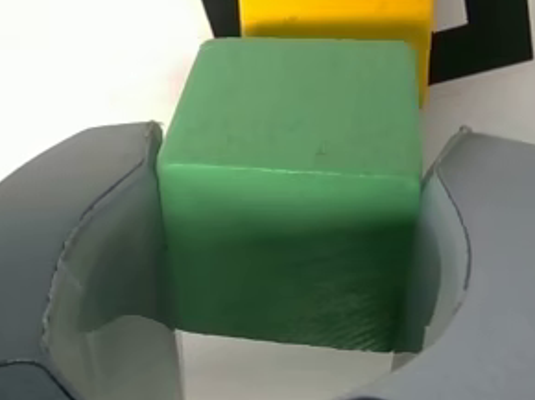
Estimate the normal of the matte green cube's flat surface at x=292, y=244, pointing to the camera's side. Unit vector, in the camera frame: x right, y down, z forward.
[-0.12, 0.50, -0.85]
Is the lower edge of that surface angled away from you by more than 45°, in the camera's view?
No
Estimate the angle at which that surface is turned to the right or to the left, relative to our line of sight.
7° to the left
